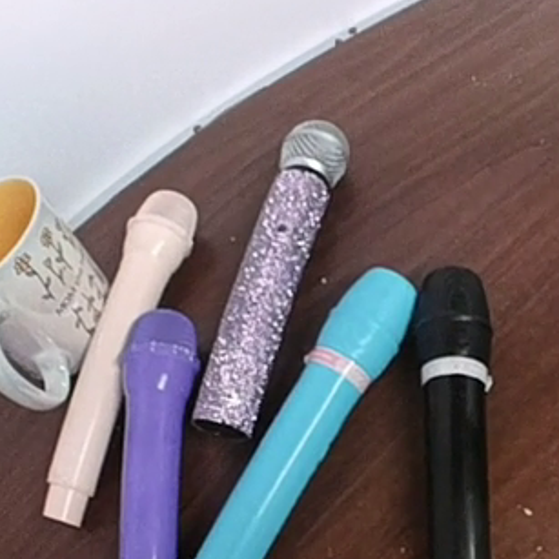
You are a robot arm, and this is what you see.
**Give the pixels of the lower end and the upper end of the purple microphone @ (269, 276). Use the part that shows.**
(218, 432) and (330, 123)

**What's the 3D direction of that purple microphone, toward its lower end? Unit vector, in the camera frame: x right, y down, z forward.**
[-0.28, 0.83, -0.49]

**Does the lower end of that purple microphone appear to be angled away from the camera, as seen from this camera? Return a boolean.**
false

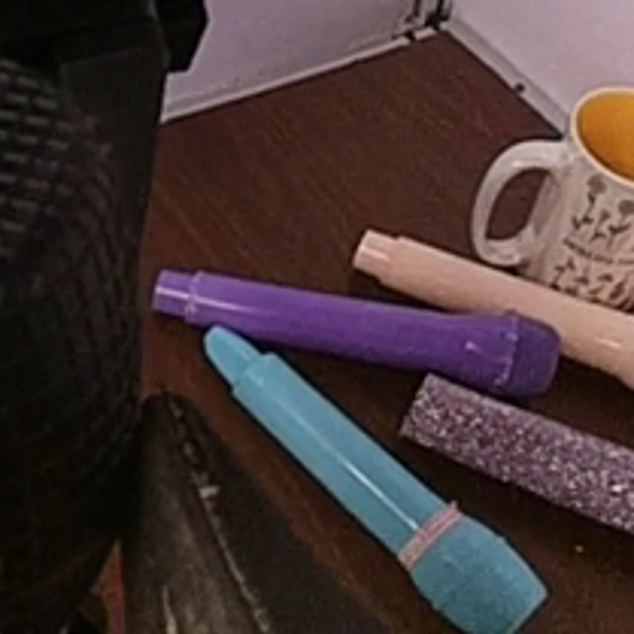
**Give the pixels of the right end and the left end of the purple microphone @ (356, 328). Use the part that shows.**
(559, 360) and (155, 286)

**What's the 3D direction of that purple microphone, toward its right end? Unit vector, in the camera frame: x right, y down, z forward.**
[0.98, 0.21, -0.03]

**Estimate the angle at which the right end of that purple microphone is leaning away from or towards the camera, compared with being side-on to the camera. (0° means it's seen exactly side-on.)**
0°

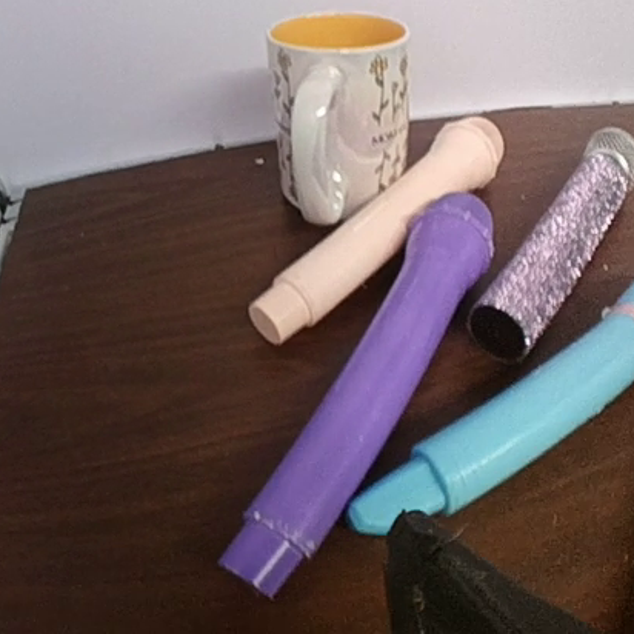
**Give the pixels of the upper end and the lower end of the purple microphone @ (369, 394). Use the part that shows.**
(473, 195) and (241, 579)

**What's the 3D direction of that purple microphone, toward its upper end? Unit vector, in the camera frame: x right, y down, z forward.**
[0.49, -0.68, 0.54]

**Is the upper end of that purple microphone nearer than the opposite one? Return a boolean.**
false

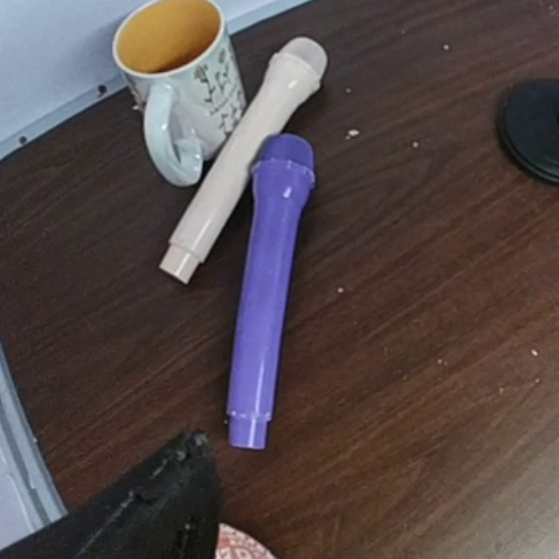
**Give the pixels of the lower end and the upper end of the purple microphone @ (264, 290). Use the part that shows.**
(247, 448) and (290, 134)

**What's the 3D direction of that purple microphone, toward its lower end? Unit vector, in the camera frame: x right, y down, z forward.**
[-0.14, 0.96, -0.25]

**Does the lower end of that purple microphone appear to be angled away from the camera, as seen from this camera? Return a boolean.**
false

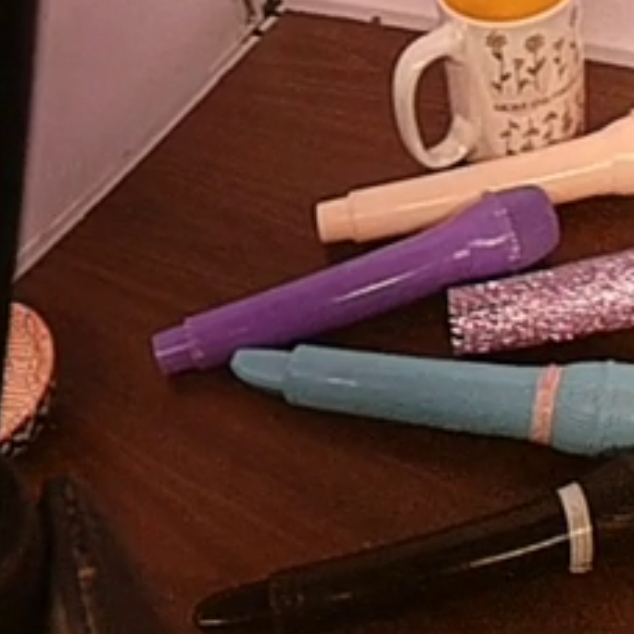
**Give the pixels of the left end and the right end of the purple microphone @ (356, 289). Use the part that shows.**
(154, 353) and (554, 212)

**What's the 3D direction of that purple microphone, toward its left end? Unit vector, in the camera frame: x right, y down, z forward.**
[-0.96, 0.29, 0.03]

